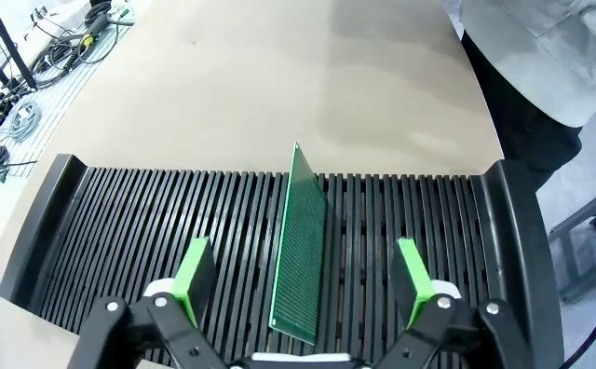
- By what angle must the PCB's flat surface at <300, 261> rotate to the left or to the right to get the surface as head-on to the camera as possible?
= turn it left by 71°
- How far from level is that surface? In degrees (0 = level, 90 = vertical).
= 78°
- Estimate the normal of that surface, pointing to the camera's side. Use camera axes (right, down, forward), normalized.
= [0.95, -0.09, -0.31]
